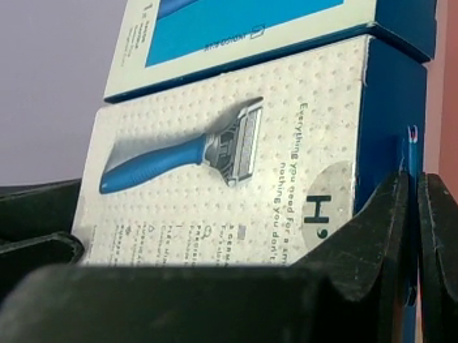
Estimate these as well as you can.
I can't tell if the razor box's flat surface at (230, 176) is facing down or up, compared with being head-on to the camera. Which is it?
up
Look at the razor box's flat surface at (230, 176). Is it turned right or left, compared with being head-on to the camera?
left
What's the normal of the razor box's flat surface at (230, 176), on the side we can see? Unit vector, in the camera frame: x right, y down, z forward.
x=-0.81, y=-0.17, z=-0.56
